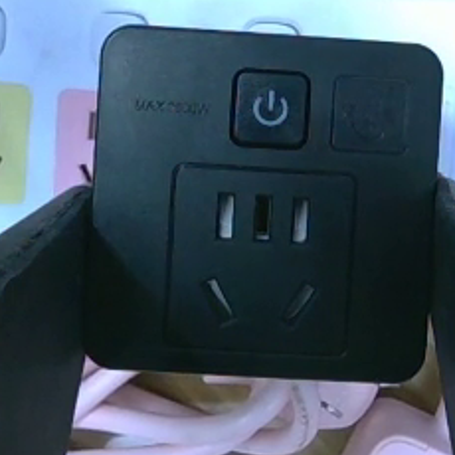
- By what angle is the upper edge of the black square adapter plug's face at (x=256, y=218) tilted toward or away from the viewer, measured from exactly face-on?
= 2 degrees toward the viewer
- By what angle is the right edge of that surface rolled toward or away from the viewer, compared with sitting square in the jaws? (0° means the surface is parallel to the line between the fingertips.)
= 2 degrees away from the viewer
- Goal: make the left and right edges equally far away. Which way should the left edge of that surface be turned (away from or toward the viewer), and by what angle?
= turn it 1 degree toward the viewer
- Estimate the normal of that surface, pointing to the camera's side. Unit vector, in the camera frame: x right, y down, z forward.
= [-0.05, 0.05, -1.00]
